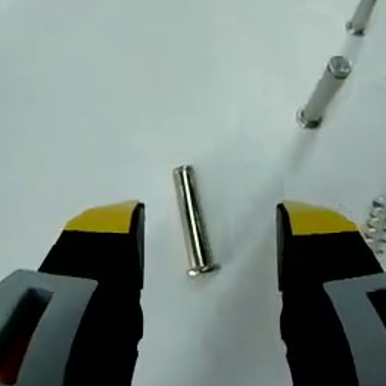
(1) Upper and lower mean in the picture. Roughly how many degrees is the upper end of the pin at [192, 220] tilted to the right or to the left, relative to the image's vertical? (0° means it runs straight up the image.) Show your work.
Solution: Ends: upper [182, 165]; lower [202, 274]
Result: To the left by 11°
